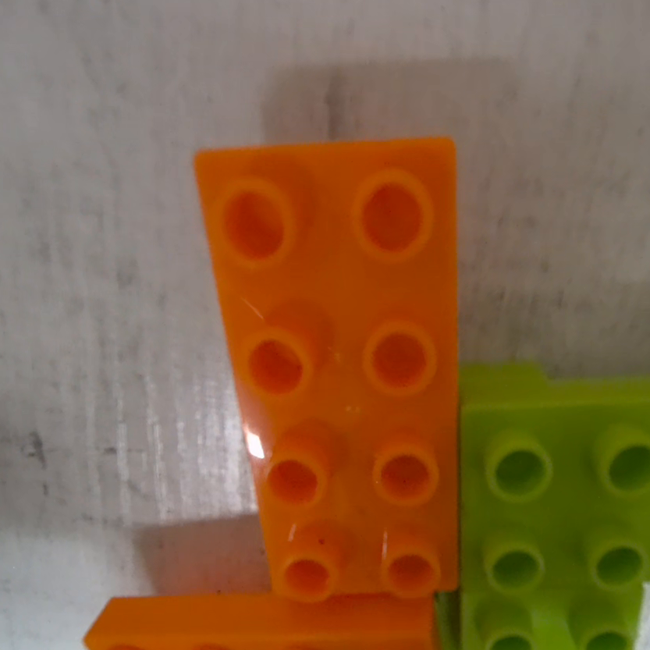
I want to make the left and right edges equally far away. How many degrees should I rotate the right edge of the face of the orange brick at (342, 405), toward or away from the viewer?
turn it 6° away from the viewer
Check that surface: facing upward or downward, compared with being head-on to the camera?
down
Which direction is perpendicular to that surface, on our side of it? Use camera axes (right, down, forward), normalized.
x=-0.12, y=0.21, z=-0.97
